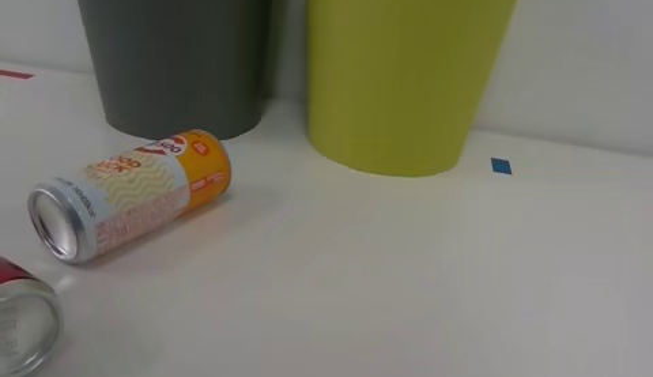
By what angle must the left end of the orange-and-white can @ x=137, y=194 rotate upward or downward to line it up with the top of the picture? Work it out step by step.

Ends: left x=40, y=236; right x=227, y=155
Result: turn it 23 degrees up

